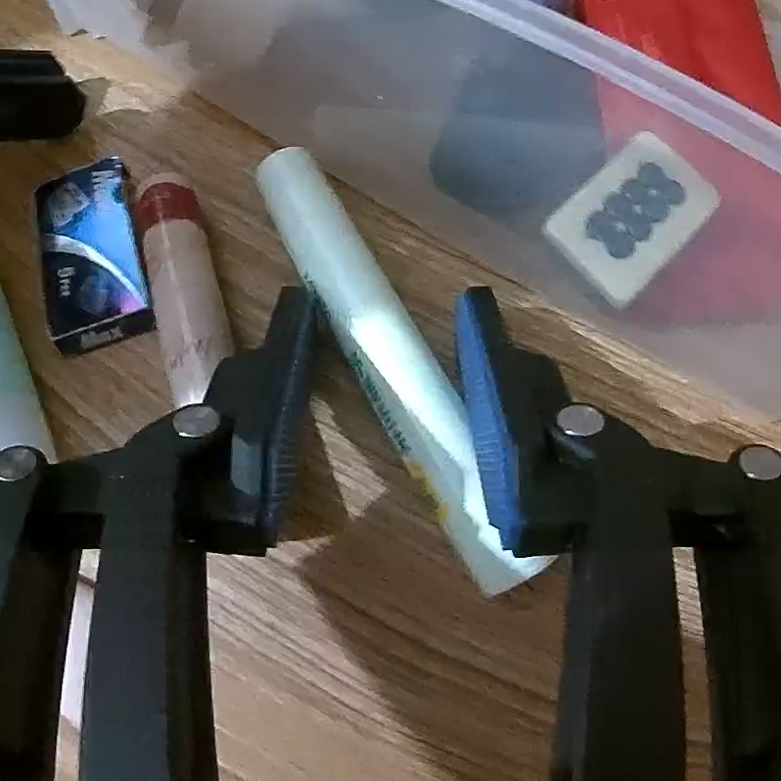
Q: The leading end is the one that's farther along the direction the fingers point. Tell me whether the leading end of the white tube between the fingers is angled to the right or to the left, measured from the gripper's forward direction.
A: left
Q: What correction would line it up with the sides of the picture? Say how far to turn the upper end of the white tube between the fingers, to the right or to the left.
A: turn it 29 degrees right
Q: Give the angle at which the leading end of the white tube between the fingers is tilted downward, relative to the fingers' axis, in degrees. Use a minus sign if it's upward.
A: -34
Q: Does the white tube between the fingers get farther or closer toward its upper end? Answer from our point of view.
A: farther
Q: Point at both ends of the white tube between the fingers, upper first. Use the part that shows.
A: column 278, row 150 and column 516, row 585
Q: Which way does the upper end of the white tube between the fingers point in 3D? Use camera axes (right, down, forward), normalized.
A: [-0.45, -0.85, 0.28]
